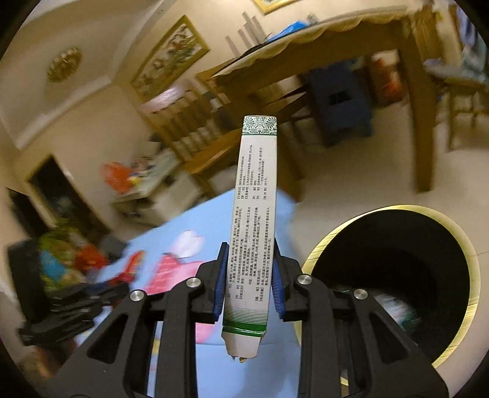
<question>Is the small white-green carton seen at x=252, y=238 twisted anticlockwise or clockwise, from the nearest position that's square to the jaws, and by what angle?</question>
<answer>5° clockwise</answer>
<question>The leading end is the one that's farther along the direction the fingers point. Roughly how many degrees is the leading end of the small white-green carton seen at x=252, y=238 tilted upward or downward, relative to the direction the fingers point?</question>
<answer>53° up</answer>
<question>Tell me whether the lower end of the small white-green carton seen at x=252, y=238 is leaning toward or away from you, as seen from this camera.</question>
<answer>Toward</answer>
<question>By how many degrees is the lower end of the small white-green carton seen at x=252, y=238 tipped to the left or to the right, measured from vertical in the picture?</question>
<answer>4° left</answer>
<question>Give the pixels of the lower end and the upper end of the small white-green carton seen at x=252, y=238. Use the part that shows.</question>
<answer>x=242, y=358 and x=260, y=115</answer>
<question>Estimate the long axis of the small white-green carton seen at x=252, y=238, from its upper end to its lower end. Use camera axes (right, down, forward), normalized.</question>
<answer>(-0.08, 0.93, -0.36)</answer>
